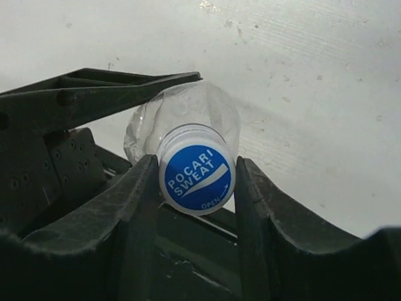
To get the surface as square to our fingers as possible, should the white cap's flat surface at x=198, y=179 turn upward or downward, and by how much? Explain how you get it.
Normal (right, down, forward): [0.01, 0.35, -0.94]
Fingers: [0.00, -0.82, 0.57]
Result: Turn it down by 35 degrees
